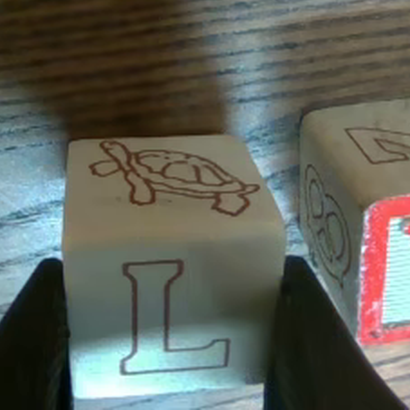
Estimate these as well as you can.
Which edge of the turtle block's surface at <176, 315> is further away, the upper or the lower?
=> lower
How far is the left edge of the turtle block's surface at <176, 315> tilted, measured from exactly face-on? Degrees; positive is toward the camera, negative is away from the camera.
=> 6
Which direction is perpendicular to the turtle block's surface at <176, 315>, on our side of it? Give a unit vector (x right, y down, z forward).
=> [0.12, 0.52, -0.84]
